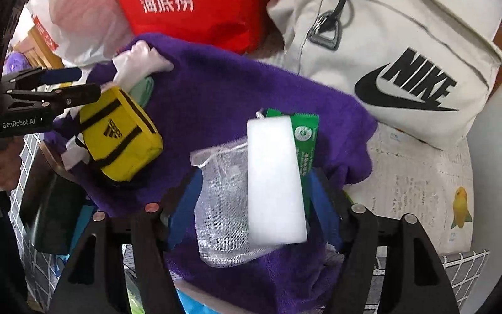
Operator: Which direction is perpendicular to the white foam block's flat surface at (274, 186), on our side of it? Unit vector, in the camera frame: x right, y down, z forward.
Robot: x=-0.18, y=-0.29, z=-0.94
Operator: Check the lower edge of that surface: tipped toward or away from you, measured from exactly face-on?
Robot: Toward
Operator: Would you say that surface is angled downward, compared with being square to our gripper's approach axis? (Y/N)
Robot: N
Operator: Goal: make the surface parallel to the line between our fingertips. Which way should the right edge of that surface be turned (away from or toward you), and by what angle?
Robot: Turn it 9 degrees away from me
